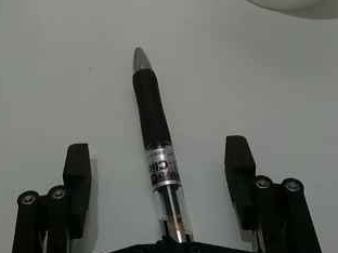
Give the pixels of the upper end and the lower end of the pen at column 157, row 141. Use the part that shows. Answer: column 137, row 48 and column 180, row 244
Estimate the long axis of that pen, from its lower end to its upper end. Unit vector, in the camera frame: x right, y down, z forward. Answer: (-0.21, -0.88, 0.43)
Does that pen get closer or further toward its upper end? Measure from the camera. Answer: Further.
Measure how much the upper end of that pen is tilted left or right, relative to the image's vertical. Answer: Left by 12°.
